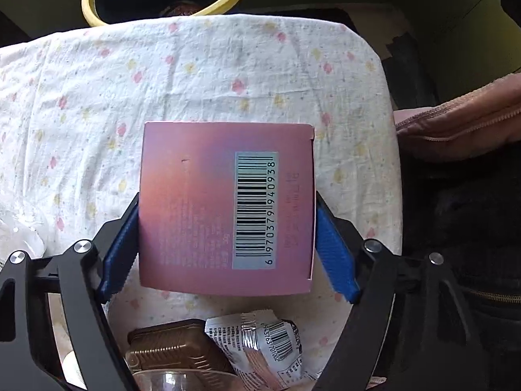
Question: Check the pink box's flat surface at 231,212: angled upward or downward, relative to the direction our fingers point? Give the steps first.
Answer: Normal (right, down, forward): [0.11, -0.01, -0.99]
Fingers: [-0.15, -0.49, 0.86]
Result: Upward.

